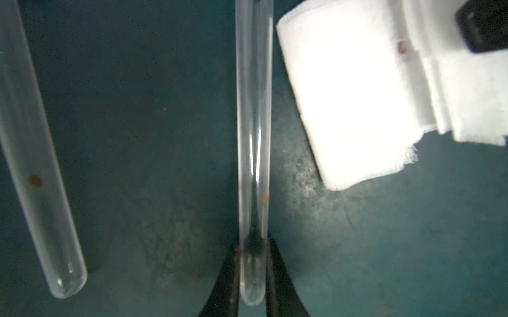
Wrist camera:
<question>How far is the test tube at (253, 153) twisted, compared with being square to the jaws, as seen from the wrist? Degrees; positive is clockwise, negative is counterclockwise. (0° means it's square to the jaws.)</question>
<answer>1</answer>
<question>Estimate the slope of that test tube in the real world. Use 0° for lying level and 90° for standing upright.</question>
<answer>1 deg.</answer>
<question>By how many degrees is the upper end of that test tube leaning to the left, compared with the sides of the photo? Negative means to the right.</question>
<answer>-1</answer>
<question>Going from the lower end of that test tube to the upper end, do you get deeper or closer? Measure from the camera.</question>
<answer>Closer.</answer>
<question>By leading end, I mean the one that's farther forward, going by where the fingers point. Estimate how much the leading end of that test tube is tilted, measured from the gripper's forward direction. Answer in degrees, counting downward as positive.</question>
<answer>-73</answer>
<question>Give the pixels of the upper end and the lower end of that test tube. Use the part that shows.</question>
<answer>(256, 0) and (251, 305)</answer>
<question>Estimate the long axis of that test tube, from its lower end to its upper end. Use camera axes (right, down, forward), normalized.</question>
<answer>[0.02, -0.98, -0.20]</answer>
